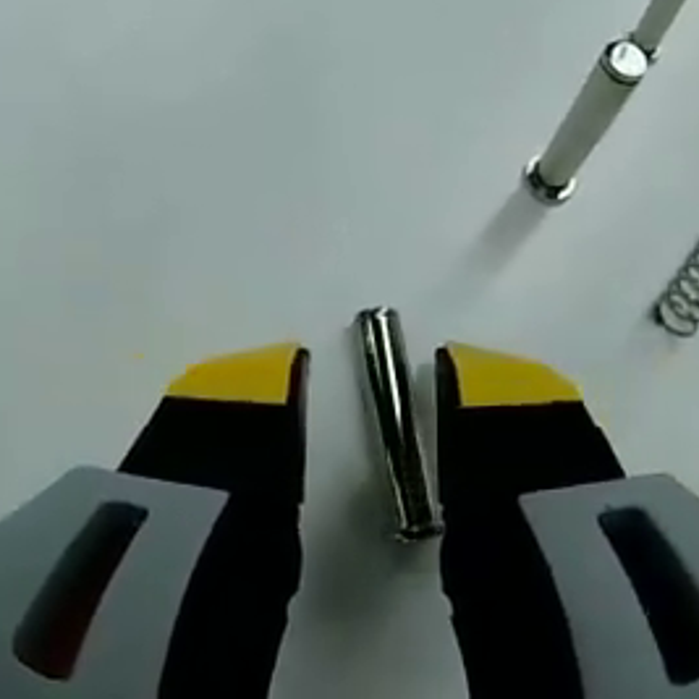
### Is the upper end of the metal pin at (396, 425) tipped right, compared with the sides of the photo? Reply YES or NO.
NO

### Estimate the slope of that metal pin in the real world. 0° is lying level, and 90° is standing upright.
1°

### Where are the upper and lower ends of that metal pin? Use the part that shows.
(374, 307) and (419, 541)

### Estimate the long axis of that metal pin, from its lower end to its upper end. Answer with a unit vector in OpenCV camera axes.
[-0.15, -0.97, 0.18]

